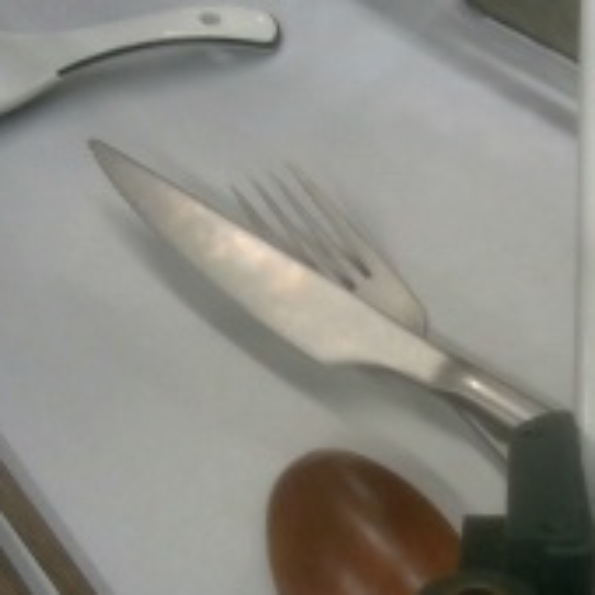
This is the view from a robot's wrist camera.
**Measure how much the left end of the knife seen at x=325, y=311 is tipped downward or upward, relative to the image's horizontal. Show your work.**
Ends: left x=76, y=168; right x=533, y=431
Result: 30° up

